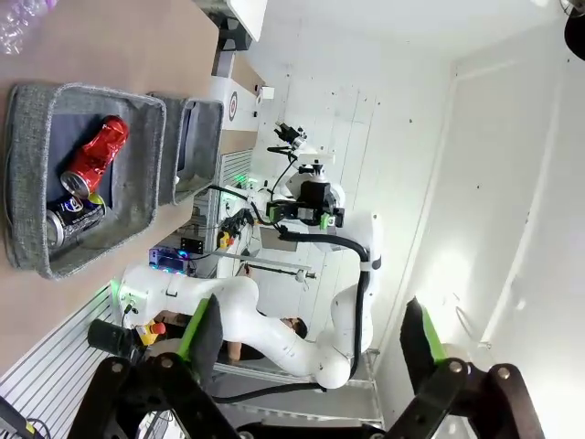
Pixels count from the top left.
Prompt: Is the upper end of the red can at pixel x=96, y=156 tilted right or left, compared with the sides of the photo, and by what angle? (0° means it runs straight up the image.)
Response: 37° right

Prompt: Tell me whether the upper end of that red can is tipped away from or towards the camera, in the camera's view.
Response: away from the camera

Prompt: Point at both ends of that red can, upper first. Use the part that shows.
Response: x=124, y=121 and x=70, y=193

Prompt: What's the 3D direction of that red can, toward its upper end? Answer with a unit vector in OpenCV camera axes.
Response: x=0.19, y=-0.78, z=0.60

